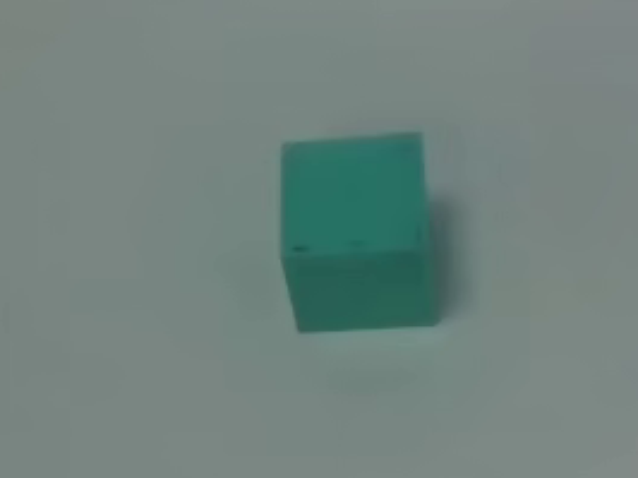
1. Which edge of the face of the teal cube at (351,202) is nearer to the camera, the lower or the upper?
The lower edge.
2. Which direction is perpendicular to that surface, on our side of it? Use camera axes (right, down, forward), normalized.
[-0.13, -0.61, -0.78]
